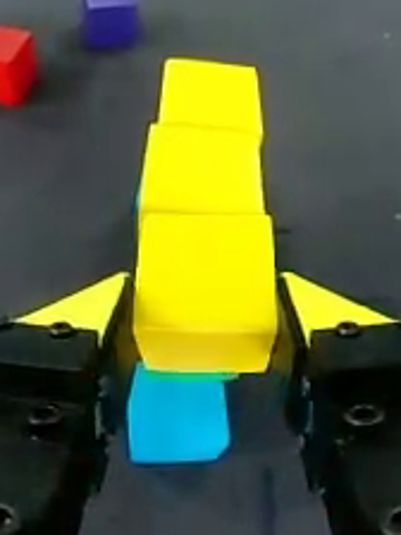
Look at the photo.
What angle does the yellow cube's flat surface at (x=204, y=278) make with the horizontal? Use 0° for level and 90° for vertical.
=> 3 degrees
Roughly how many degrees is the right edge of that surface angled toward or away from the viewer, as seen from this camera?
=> away from the viewer by 2 degrees
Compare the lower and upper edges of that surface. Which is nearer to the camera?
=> the lower edge
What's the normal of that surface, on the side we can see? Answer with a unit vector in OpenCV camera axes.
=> x=0.03, y=-0.51, z=-0.86
